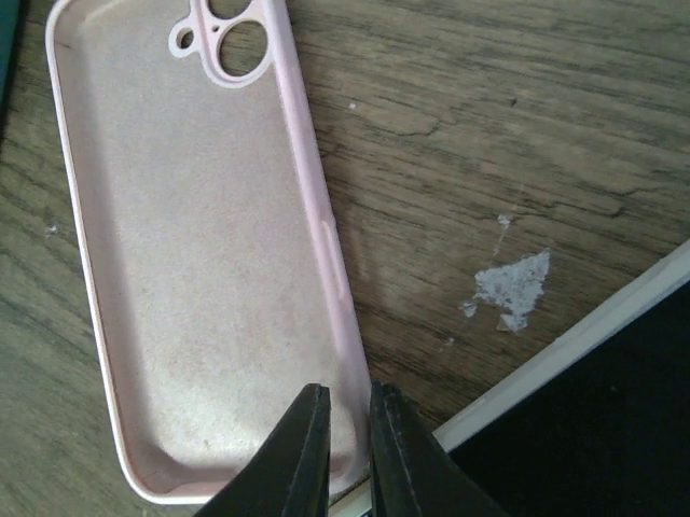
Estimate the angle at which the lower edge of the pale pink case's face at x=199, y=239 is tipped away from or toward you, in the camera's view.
4° toward me.
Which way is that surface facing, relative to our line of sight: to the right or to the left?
To the left.
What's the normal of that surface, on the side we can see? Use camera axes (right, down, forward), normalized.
[-0.30, -0.02, -0.95]
